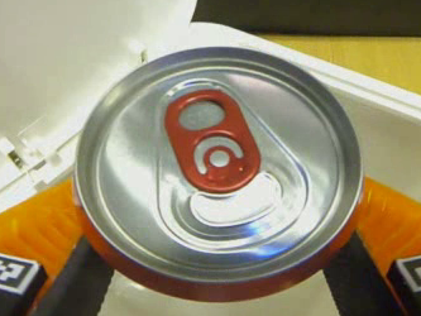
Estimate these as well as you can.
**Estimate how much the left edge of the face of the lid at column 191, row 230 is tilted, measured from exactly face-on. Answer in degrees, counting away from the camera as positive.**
5

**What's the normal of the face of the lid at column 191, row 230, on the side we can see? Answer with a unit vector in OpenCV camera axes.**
(-0.03, -0.15, -0.99)

